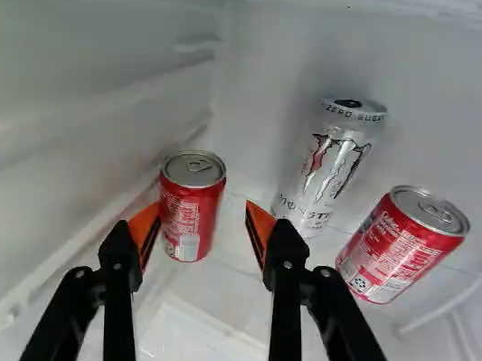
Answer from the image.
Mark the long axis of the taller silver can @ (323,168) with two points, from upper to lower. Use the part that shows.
(360,97) and (291,230)
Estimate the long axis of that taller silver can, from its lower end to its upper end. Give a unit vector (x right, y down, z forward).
x=0.21, y=-0.79, z=-0.57
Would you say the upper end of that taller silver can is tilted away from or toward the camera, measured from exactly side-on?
Toward.
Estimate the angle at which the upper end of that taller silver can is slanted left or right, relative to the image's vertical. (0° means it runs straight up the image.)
27 degrees right.
